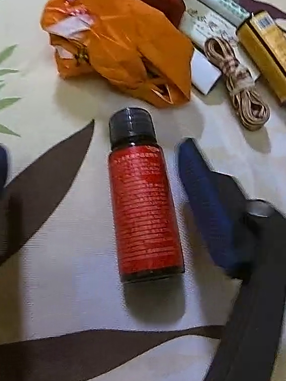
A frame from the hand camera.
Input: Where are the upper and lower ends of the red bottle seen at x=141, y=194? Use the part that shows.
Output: x=127, y=108 and x=153, y=279
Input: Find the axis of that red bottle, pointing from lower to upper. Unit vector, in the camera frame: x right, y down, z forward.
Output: (-0.16, -0.93, 0.33)
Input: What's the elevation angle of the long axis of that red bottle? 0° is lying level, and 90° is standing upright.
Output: 2 degrees.
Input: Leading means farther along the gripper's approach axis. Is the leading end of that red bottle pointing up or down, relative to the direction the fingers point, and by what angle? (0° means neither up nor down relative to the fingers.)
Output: 32 degrees up.
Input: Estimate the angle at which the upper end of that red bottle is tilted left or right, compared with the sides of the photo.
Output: 9 degrees left.
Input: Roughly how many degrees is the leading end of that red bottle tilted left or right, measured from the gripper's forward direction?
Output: 5 degrees left.
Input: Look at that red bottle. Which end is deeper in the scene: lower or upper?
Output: Upper.
